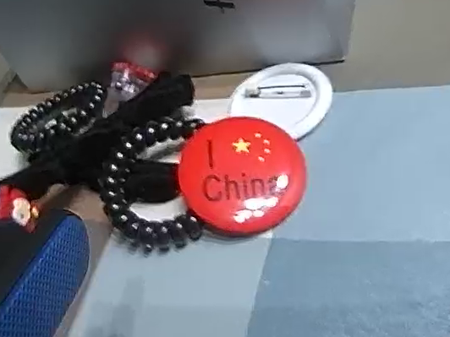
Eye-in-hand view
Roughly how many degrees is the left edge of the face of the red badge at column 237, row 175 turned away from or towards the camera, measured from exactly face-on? 5 deg away.
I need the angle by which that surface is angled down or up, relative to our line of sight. 25 deg up.
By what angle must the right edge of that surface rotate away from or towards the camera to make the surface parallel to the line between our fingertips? Turn it 2 deg towards the camera.
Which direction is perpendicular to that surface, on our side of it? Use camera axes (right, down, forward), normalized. (-0.10, -0.43, -0.90)
